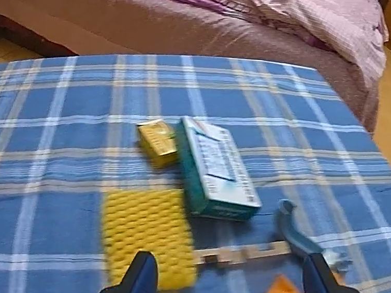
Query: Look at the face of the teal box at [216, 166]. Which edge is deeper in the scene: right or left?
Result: the right edge
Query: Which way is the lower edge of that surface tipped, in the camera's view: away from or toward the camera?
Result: toward the camera
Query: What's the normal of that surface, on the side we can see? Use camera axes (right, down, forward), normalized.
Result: [0.50, -0.69, -0.53]
